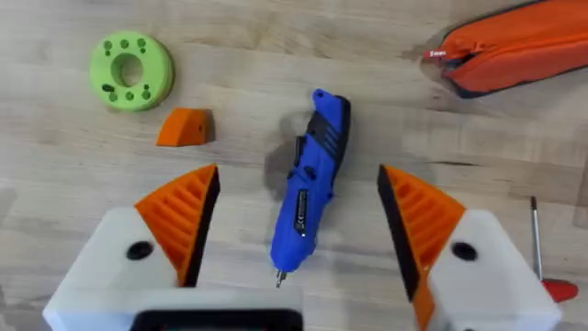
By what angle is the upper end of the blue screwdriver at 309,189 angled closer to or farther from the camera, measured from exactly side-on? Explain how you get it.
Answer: Ends: upper 337,94; lower 279,287
Axis, lower to upper (right, down, forward): [0.29, -0.96, -0.05]
Result: 7 degrees closer to the camera
